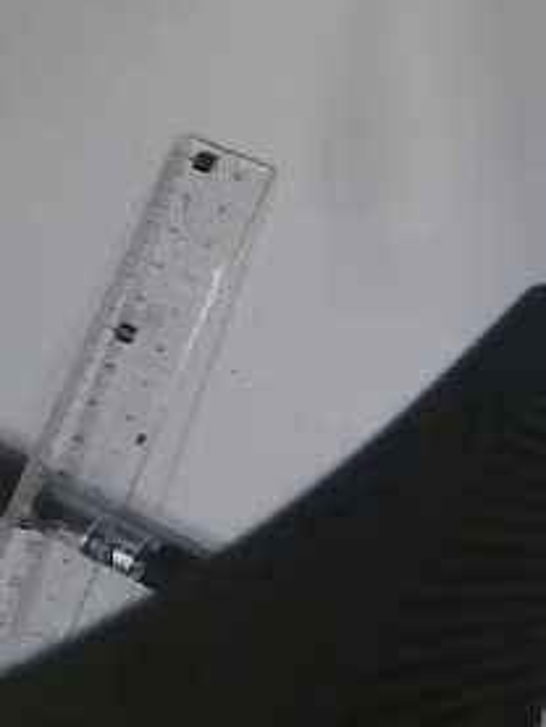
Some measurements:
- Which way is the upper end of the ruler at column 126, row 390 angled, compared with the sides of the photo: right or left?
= right
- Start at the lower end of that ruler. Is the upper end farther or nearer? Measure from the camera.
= nearer
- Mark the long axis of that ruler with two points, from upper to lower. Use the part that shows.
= column 228, row 147 and column 14, row 667
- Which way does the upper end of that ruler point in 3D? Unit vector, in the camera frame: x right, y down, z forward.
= (0.31, -0.90, -0.30)
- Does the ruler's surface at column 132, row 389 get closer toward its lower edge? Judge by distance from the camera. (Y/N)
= N
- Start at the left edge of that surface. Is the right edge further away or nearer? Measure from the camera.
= nearer
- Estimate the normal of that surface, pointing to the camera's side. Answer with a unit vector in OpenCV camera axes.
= (-0.44, 0.17, -0.88)
